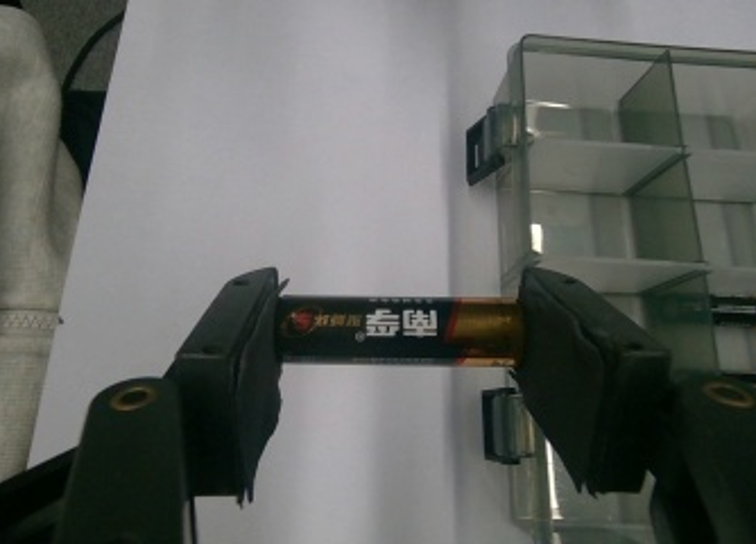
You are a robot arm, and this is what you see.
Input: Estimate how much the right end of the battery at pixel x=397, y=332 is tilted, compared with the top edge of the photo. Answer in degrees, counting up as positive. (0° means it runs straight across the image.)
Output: -2
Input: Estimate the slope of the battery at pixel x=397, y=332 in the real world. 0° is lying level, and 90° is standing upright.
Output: 3°.
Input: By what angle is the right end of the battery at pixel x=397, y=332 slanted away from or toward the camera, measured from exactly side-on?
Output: Away from the camera by 5°.
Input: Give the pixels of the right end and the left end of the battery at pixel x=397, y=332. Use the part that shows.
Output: x=522, y=336 and x=277, y=328
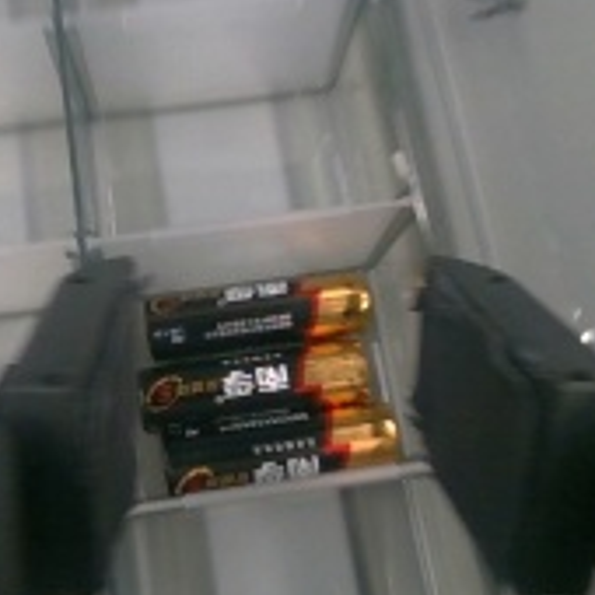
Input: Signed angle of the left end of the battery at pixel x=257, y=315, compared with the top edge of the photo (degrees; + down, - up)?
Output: 8
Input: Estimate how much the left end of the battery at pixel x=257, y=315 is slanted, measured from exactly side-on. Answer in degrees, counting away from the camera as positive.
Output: -7
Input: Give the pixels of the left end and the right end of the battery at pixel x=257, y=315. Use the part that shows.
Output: x=146, y=330 and x=370, y=299
